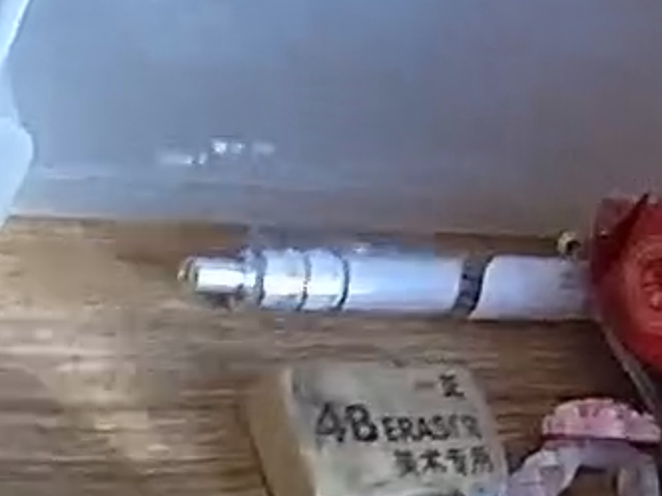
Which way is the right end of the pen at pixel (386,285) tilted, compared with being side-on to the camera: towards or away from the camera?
Away from the camera.
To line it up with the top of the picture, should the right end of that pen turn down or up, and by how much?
Turn it 2° up.
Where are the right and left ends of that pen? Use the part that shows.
(590,294) and (182,276)
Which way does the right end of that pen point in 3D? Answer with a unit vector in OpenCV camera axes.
x=0.81, y=0.04, z=0.59
